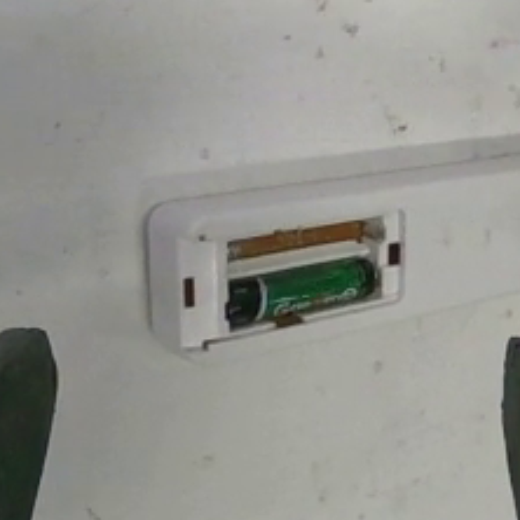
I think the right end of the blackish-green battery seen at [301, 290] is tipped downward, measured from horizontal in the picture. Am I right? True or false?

false

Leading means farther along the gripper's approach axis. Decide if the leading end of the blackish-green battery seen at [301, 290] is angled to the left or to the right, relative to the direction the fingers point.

right

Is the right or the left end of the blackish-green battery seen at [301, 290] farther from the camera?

right

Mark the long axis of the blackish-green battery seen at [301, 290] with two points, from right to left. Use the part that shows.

[377, 273] and [225, 307]

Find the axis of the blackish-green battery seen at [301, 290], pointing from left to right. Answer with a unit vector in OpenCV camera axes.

x=0.85, y=-0.17, z=0.51

